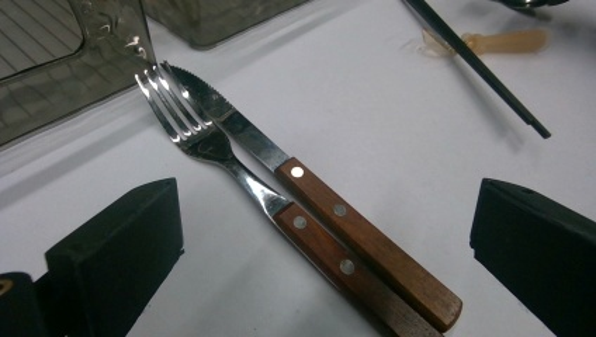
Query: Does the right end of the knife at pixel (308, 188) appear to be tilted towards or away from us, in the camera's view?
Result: Towards.
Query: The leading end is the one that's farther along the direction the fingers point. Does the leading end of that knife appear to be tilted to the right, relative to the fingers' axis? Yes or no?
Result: No.
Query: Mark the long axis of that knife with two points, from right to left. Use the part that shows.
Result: (456, 320) and (172, 66)
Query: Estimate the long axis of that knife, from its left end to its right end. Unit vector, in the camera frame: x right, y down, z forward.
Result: x=0.69, y=0.61, z=-0.40
